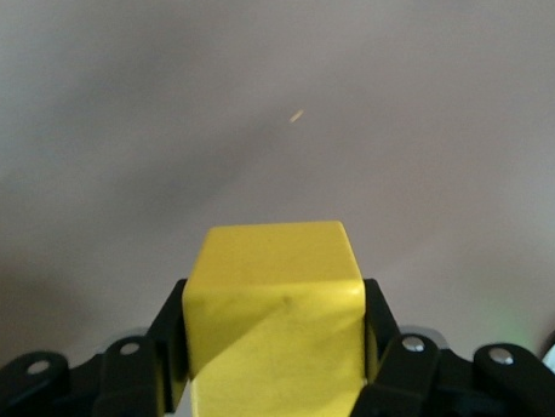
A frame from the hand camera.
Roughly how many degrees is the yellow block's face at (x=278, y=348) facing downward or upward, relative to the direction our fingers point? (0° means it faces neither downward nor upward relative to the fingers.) 3° down
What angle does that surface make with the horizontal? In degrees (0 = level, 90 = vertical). 18°
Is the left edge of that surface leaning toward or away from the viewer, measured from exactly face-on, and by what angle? 0°
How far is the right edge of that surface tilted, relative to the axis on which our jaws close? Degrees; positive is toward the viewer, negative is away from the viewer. -3
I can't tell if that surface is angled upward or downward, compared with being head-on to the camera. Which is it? down
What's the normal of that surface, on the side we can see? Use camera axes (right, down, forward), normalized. x=-0.01, y=0.33, z=-0.95
